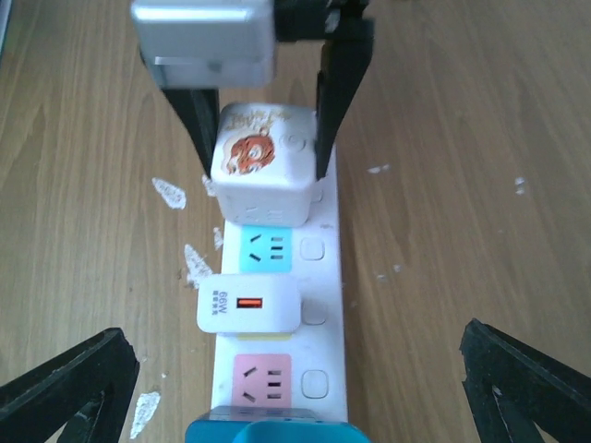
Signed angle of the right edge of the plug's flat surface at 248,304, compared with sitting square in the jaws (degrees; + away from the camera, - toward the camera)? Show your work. Normal (right, down, forward): [0.05, -0.36, -0.93]
Line between the fingertips: [1.00, -0.01, -0.01]
Result: 3
